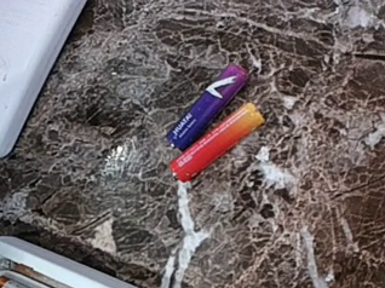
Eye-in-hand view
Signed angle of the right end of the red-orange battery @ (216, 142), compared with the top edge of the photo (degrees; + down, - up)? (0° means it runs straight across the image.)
-37
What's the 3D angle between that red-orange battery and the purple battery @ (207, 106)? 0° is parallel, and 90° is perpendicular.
11 deg.
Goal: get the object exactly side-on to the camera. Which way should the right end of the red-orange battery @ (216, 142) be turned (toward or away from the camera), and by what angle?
Turn it away from the camera by 1 deg.
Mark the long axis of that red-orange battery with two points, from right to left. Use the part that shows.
(258, 111) and (174, 174)
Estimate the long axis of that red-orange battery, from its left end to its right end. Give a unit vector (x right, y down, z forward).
x=0.79, y=-0.61, z=-0.06
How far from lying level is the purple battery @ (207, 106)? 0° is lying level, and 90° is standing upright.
1 deg.
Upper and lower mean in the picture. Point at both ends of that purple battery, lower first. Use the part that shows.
(173, 145) and (242, 68)
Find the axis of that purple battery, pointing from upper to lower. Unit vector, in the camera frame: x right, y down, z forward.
x=-0.66, y=0.75, z=0.01
